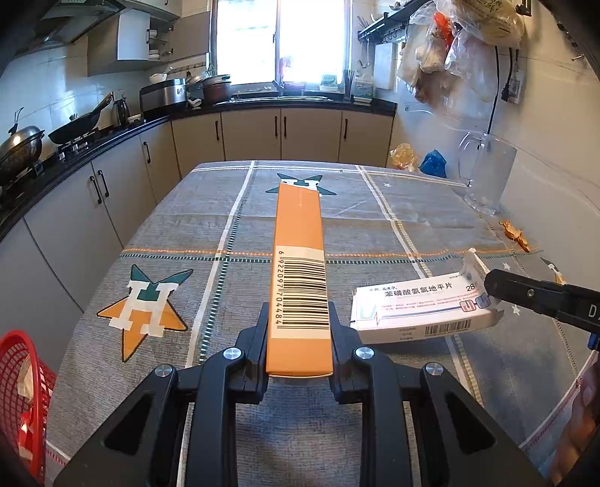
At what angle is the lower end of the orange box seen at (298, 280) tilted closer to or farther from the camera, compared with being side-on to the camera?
closer by 35 degrees
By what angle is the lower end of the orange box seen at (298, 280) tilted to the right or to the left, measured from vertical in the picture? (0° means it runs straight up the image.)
right by 1 degree
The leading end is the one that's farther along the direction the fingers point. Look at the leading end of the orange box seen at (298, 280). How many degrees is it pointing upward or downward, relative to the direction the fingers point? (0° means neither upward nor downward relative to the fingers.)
up by 38 degrees
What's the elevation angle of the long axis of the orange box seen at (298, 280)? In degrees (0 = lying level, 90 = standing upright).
13 degrees
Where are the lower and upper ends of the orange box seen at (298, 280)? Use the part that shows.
(299, 377) and (297, 183)
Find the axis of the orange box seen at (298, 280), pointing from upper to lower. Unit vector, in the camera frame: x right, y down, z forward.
[0.01, 0.79, -0.62]
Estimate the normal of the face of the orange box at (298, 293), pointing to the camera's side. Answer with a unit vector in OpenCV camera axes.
[0.15, -0.61, -0.78]
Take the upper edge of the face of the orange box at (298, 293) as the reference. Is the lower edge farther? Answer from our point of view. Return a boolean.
false
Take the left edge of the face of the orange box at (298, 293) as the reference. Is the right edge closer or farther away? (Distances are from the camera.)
farther away
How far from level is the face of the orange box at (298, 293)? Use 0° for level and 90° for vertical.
14 degrees
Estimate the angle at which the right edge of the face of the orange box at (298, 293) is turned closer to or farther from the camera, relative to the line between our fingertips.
farther by 8 degrees
